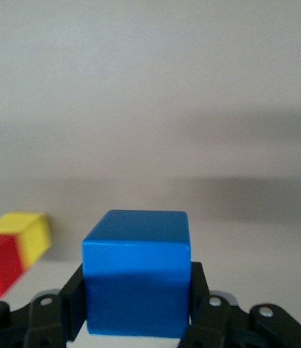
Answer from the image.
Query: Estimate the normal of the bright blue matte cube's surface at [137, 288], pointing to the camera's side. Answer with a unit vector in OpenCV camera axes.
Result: x=-0.07, y=0.14, z=-0.99
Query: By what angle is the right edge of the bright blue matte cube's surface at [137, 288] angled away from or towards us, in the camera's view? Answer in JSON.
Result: {"direction": "towards", "degrees": 7}
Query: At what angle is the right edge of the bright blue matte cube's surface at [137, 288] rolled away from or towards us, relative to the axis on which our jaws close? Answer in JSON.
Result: {"direction": "towards", "degrees": 2}
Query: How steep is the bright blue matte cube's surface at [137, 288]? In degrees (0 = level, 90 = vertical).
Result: 13°
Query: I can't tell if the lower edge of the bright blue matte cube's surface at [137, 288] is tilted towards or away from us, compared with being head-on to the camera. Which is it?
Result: away
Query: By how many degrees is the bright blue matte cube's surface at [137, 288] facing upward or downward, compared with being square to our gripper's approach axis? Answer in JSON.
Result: {"direction": "down", "degrees": 2}
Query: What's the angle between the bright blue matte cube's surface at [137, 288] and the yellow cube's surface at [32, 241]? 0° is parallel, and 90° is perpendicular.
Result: 83°
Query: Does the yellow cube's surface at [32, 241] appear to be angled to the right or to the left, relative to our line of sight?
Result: right
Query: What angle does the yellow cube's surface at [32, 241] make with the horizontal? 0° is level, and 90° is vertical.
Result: 89°
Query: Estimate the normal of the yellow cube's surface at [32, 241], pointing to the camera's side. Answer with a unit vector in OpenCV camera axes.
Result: x=0.98, y=0.00, z=-0.19
